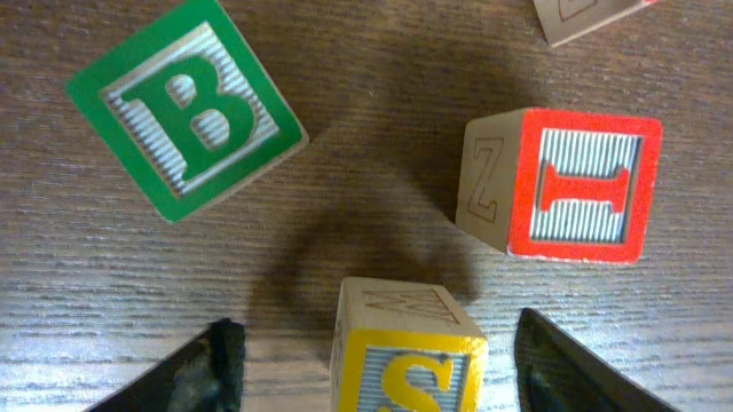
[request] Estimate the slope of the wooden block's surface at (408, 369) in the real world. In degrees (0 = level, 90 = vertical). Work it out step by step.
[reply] Normal (right, down, forward): [0.05, 0.16, -0.99]
Up: [0.10, 0.14, -0.99]
Result: 3 deg.
